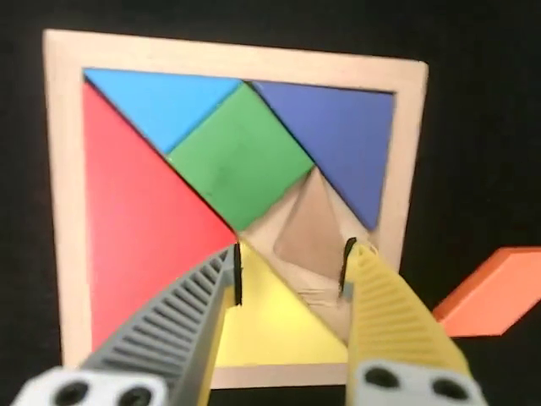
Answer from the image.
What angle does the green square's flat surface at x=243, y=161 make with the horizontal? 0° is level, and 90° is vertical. 1°.
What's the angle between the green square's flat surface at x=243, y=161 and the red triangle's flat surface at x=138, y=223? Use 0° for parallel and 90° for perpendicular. 1°.
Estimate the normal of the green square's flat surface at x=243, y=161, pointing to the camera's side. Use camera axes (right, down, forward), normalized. [0.14, 0.19, -0.97]
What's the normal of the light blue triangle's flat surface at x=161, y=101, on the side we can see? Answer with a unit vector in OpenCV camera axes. [0.14, 0.16, -0.98]
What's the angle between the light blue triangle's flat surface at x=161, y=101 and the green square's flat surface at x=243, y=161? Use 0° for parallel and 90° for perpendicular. 1°.
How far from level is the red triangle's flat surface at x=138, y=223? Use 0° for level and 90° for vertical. 1°.
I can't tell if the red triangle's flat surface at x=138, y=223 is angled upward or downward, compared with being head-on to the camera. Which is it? Downward.
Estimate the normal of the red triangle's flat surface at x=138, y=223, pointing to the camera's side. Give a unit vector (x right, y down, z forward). [0.14, 0.20, -0.97]
